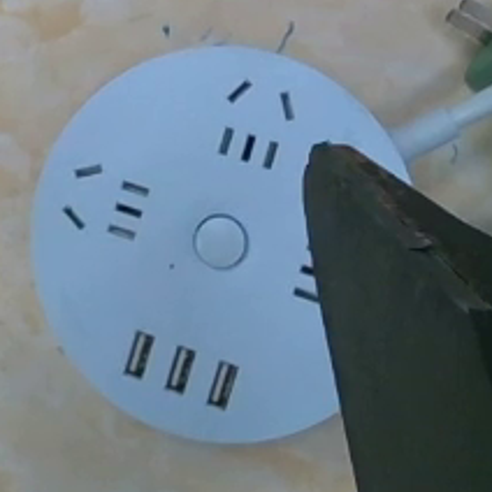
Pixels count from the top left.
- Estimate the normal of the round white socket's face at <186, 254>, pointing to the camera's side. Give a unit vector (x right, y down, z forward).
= x=-0.06, y=0.10, z=-0.99
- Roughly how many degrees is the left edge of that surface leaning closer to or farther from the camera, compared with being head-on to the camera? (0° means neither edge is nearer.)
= Farther by 7°.
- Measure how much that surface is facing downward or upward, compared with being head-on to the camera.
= Down by 6°.
